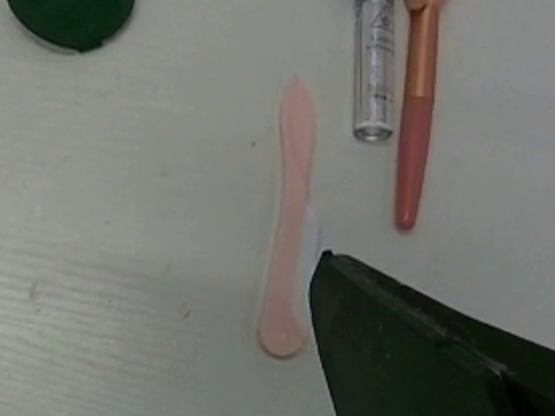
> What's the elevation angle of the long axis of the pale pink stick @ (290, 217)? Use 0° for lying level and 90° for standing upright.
0 degrees
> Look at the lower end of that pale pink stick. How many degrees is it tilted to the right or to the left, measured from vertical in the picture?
6 degrees left
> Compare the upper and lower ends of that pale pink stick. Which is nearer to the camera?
lower
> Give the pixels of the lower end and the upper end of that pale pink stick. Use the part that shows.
(276, 358) and (304, 77)
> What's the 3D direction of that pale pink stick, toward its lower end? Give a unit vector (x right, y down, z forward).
(-0.10, 0.94, -0.31)
